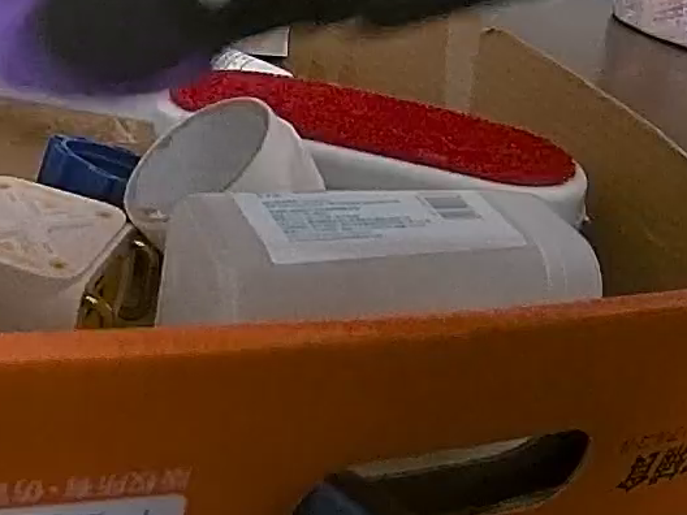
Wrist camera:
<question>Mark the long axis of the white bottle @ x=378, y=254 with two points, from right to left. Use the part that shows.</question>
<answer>x=600, y=242 and x=154, y=266</answer>
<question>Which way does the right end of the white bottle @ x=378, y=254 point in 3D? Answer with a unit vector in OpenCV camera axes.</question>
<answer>(0.90, -0.05, 0.43)</answer>
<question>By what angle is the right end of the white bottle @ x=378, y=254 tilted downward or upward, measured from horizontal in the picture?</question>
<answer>3 deg up</answer>
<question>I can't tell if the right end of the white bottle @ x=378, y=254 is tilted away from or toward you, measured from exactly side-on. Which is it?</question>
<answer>away</answer>
